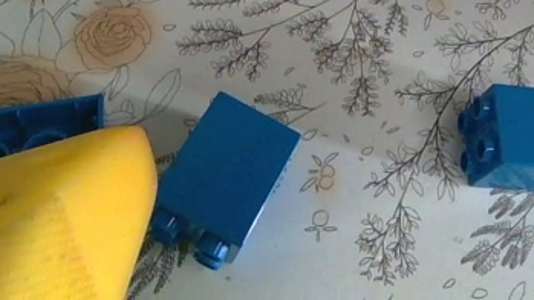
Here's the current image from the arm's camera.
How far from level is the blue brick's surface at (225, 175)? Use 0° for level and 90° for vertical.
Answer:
1 degree.
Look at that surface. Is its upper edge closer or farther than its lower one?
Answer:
Farther.
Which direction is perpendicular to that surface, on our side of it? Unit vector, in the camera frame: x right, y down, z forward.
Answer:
(0.10, -0.28, -0.96)
